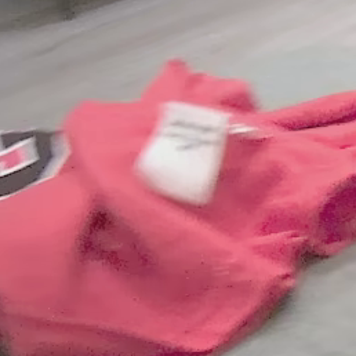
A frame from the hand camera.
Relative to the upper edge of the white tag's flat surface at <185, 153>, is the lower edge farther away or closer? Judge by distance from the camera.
closer
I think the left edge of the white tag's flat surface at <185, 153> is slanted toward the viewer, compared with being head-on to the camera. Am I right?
no
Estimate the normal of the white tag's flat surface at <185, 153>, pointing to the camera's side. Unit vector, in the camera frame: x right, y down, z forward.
[-0.21, -0.48, -0.85]
